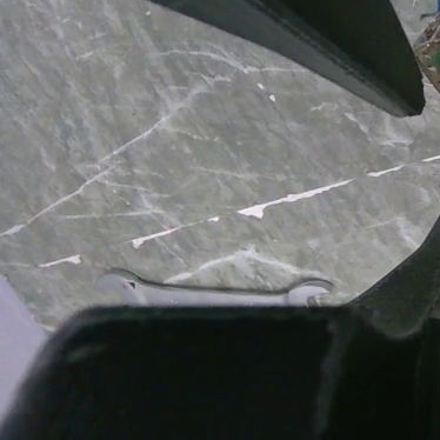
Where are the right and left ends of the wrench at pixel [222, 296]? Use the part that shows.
[330, 299] and [94, 292]
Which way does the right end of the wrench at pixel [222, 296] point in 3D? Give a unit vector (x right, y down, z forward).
x=0.75, y=0.01, z=-0.67
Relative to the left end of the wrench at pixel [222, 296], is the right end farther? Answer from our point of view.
nope
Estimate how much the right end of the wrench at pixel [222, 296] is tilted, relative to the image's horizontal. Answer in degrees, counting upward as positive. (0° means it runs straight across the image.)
-2
